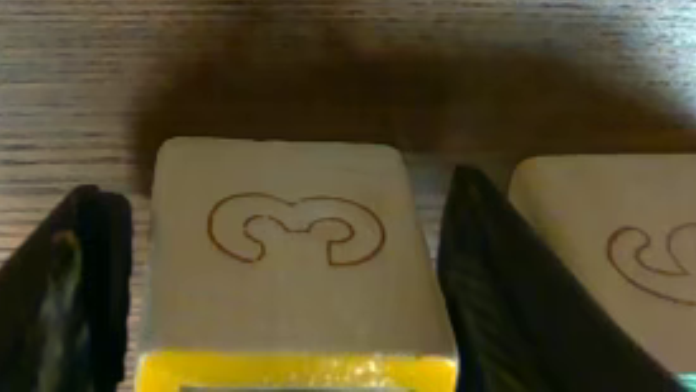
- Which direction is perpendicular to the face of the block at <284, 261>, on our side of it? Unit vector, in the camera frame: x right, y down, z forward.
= x=0.09, y=-0.69, z=-0.71
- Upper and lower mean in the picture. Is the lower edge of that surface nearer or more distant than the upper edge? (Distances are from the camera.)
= Nearer.
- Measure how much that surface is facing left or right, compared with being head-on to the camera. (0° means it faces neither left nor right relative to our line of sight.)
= 4° right.
